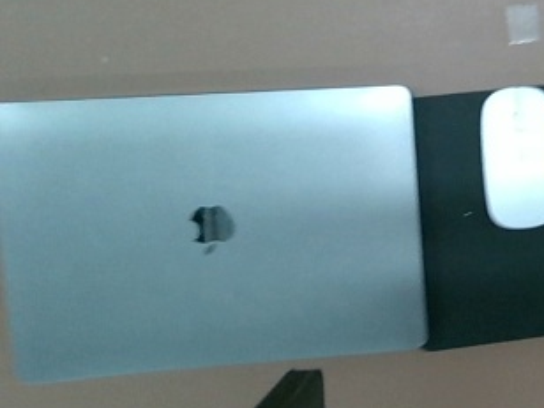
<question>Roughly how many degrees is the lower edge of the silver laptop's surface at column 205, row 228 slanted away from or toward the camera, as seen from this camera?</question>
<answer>12 degrees away from the camera</answer>
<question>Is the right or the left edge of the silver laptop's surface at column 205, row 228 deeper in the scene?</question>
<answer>the left edge</answer>
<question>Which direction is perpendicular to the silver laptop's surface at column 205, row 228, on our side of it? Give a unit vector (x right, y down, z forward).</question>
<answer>[-0.27, 0.17, -0.95]</answer>
